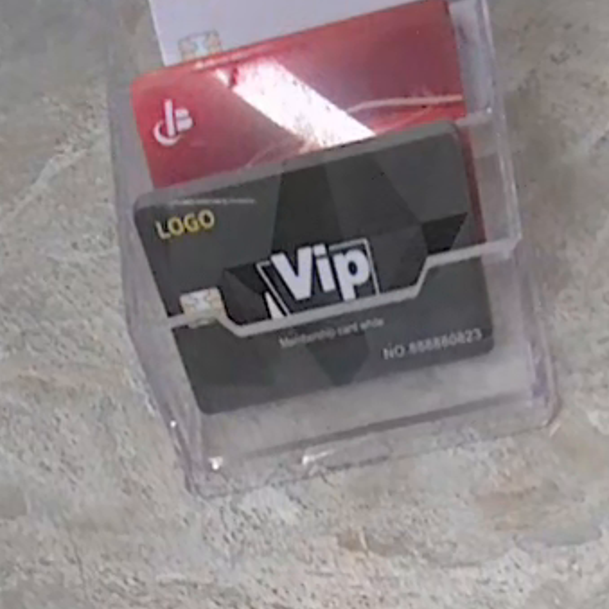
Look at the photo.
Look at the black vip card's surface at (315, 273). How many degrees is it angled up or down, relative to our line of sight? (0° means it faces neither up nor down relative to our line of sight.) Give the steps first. Normal (right, down, forward): [-0.10, 0.36, -0.93]
Result: down by 20°
